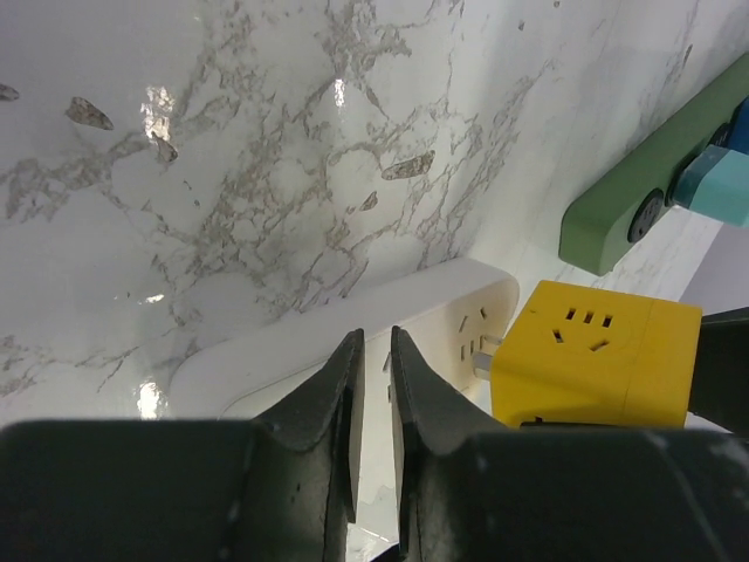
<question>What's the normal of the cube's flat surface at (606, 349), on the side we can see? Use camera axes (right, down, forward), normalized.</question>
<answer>x=-0.17, y=-0.84, z=-0.52</answer>
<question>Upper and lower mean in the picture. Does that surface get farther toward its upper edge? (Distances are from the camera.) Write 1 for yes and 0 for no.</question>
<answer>1</answer>
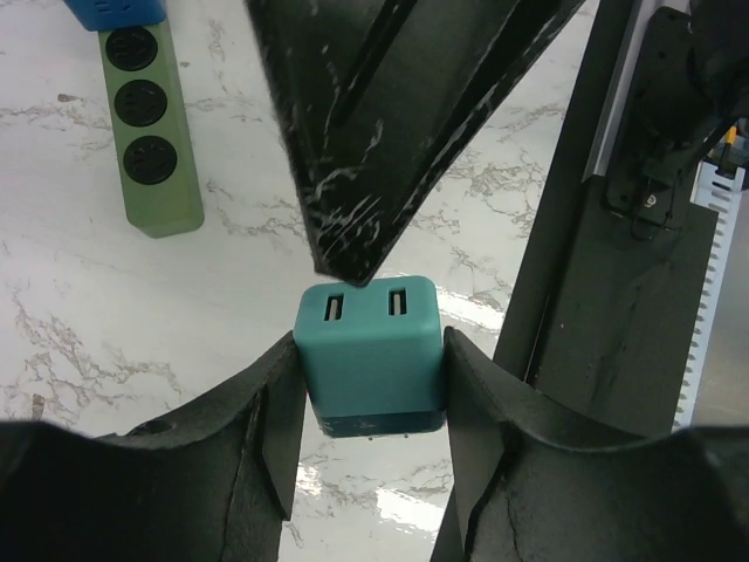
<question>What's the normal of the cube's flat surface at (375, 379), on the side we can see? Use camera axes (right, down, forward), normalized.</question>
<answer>x=-0.04, y=0.45, z=-0.89</answer>
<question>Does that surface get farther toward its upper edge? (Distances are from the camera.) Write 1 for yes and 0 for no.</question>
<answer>0</answer>
